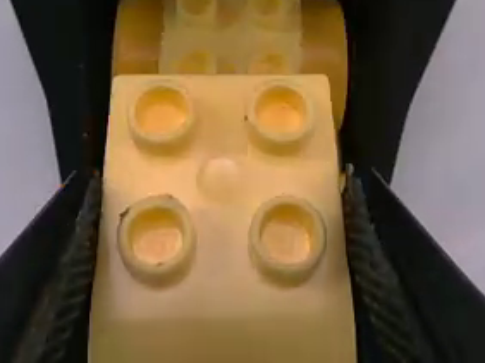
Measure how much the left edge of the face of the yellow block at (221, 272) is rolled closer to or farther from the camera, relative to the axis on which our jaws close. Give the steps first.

Normal (right, down, forward): x=0.05, y=-0.23, z=-0.97
Line between the fingertips: x=1.00, y=-0.01, z=0.01
Result: 2 degrees closer to the camera.

